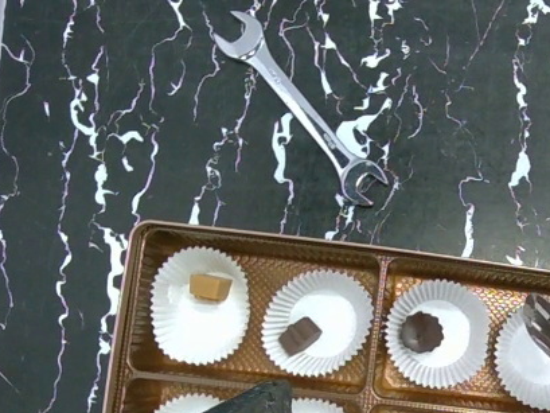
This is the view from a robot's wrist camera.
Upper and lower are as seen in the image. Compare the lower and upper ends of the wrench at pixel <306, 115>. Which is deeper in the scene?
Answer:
upper
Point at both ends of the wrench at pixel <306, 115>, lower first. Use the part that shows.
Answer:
<377, 199> and <225, 18>
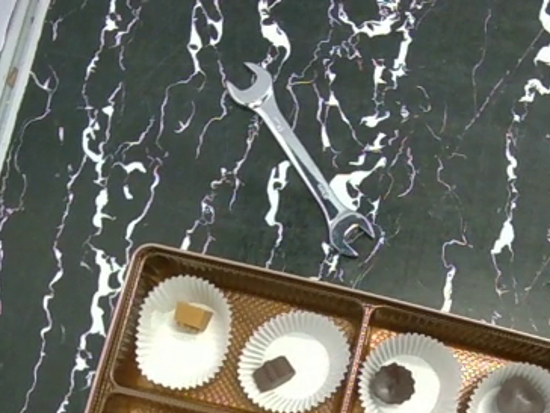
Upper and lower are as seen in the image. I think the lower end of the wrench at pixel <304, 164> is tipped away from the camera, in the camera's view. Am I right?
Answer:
no
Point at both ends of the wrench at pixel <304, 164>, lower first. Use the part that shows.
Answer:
<362, 252> and <240, 68>
